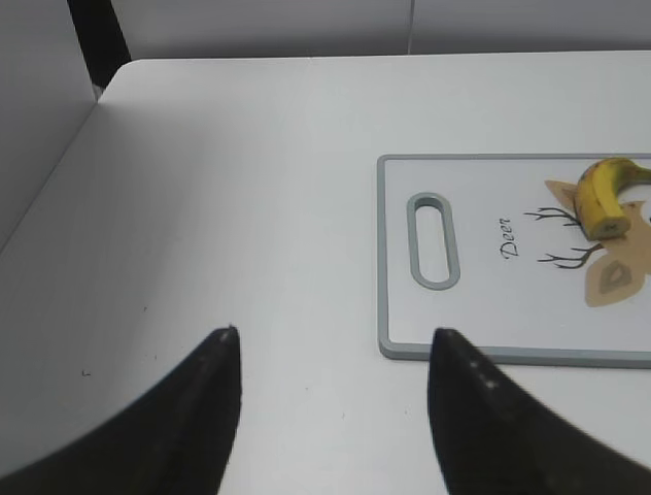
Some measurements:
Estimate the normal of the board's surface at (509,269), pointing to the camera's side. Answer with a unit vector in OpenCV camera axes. (-0.07, -0.64, -0.77)
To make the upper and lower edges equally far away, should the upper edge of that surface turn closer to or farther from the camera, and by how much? turn it closer to the camera by 38°
